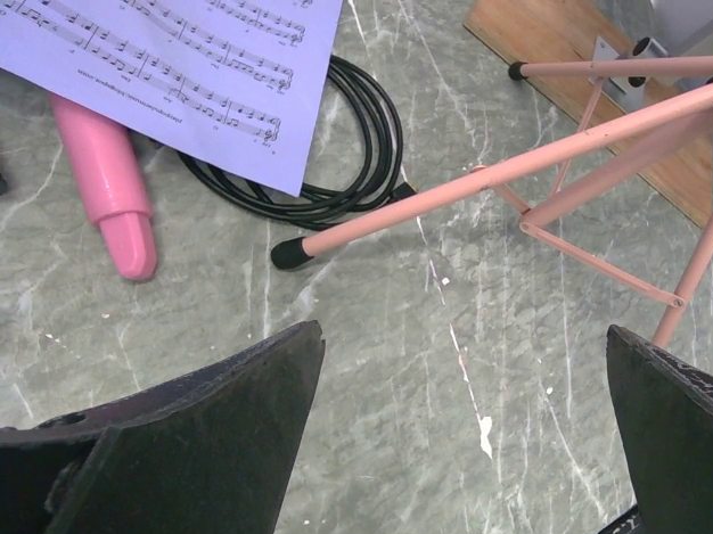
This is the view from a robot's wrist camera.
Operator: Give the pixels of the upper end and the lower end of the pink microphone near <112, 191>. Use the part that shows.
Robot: <78, 92> and <141, 280>
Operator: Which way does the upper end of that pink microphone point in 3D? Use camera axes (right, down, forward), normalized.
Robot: [-0.30, -0.95, 0.06]
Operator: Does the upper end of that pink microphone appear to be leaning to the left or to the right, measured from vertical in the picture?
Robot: left
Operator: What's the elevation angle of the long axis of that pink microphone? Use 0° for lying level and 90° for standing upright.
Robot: 7°
